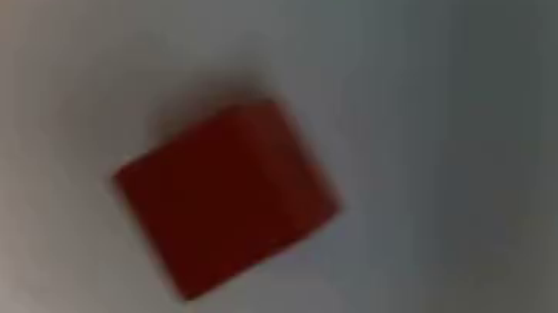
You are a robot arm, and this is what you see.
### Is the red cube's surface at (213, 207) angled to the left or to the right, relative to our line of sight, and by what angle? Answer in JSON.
{"direction": "left", "degrees": 21}

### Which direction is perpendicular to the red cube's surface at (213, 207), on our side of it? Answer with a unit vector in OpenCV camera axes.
x=-0.29, y=0.08, z=-0.95

